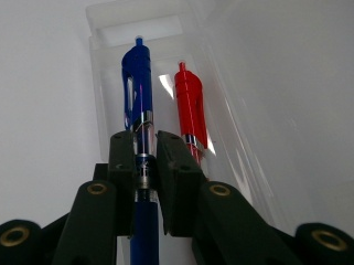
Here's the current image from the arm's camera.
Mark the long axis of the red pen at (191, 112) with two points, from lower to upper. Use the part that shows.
(198, 164) and (183, 60)
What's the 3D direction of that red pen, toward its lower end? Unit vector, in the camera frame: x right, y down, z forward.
[0.11, 0.93, -0.34]
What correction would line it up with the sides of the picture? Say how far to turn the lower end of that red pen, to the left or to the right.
Turn it 8° left
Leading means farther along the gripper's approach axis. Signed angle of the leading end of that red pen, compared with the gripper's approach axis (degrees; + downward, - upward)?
-51
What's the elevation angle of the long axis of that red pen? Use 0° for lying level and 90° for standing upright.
3°
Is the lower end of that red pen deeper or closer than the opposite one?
Closer
